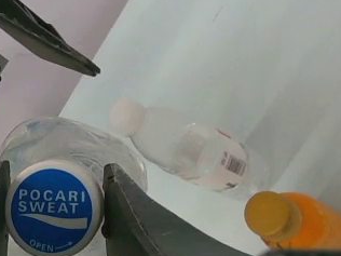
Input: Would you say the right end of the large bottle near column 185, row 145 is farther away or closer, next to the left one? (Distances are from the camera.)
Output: farther away
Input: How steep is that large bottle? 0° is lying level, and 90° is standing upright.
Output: 79 deg
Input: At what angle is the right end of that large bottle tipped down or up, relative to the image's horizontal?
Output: 25 deg down
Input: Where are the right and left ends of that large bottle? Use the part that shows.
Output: column 267, row 184 and column 111, row 110
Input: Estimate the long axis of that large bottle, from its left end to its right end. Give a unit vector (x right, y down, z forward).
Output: x=0.74, y=0.37, z=0.56
